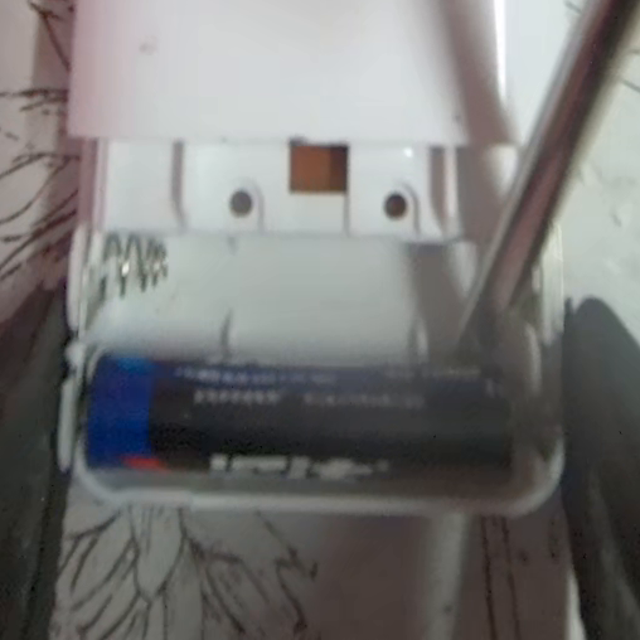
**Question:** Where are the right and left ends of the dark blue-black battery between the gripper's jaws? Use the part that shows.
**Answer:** (x=512, y=423) and (x=83, y=417)

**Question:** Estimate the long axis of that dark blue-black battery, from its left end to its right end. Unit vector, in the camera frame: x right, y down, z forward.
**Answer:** [1.00, 0.01, 0.00]

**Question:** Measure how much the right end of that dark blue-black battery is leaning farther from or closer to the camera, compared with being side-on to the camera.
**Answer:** 1 deg closer to the camera.

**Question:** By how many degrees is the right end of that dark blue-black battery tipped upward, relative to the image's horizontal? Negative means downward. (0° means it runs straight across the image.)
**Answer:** -1

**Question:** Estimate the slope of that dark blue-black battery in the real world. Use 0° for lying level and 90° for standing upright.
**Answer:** 0 deg.

